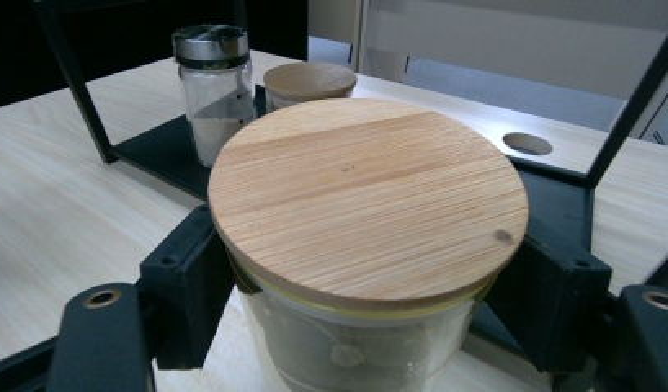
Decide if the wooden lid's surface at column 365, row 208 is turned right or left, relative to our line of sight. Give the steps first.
Normal (right, down, forward): (0.07, -0.70, -0.71)
Result: Right
